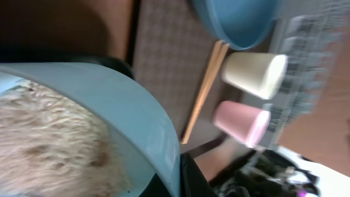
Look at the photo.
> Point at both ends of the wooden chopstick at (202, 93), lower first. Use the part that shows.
(183, 144) and (223, 41)
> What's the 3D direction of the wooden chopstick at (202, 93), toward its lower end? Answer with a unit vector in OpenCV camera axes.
[-0.36, 0.93, 0.02]
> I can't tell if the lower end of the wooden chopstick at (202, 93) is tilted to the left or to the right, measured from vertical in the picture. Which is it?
left
